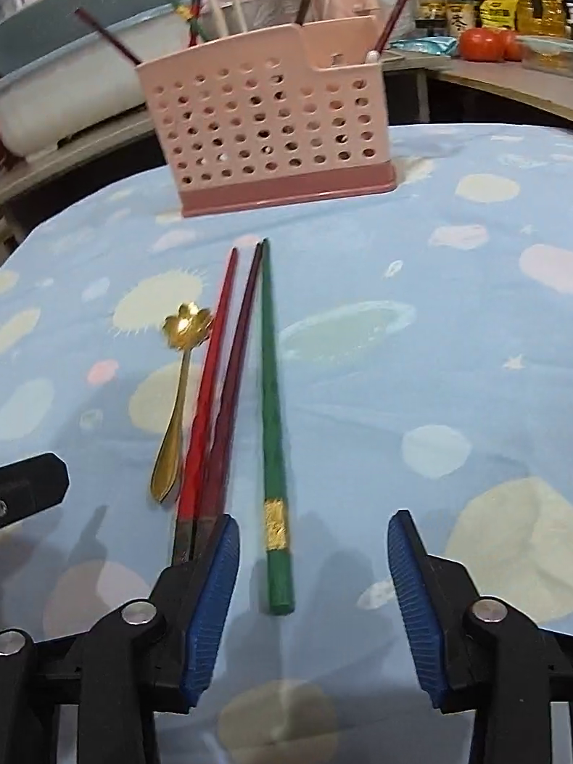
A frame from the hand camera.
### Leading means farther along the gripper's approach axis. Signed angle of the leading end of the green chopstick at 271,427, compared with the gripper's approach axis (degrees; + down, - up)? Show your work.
Ends: upper 265,239; lower 283,614
Axis, lower to upper (right, down, forward): [-0.05, -0.68, 0.73]
Fingers: [0.06, -0.18, 0.98]
Result: -33

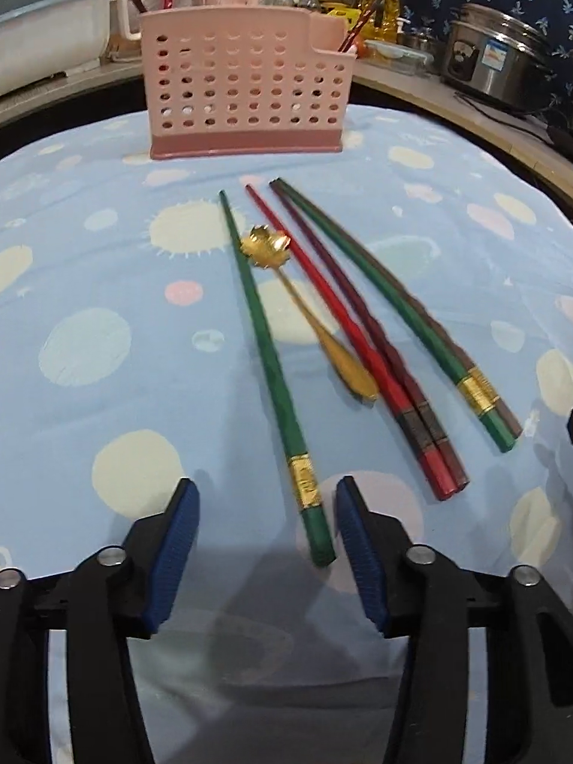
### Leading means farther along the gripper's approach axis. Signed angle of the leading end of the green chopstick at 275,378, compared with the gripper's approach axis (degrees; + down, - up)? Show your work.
Ends: upper 221,190; lower 326,565
Axis, lower to upper (right, down, forward): [-0.24, -0.81, 0.53]
Fingers: [-0.07, -0.24, 0.97]
Result: -42

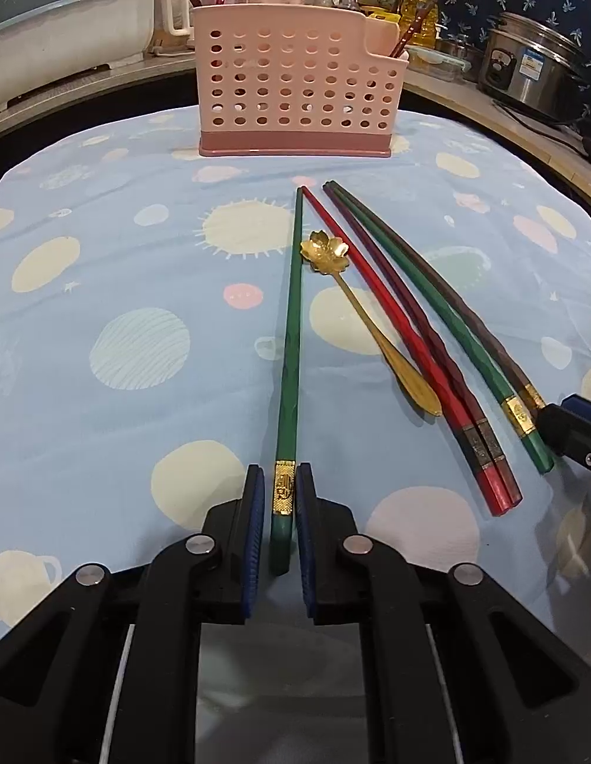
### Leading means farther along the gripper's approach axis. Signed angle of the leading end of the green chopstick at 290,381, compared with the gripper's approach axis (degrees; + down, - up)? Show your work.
Ends: upper 299,187; lower 278,575
Axis, lower to upper (right, down, forward): [0.04, -0.84, 0.54]
Fingers: [-0.06, -0.26, 0.96]
Result: -42

